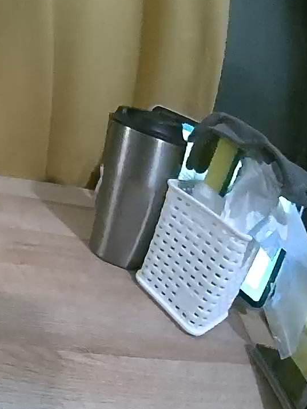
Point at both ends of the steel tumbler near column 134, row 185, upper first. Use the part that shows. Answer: column 149, row 105 and column 110, row 264
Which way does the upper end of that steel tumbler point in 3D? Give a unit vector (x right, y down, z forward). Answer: [0.33, -0.89, -0.30]
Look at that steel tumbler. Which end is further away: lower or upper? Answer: lower
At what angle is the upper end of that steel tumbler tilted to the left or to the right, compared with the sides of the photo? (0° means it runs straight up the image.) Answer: right by 14 degrees
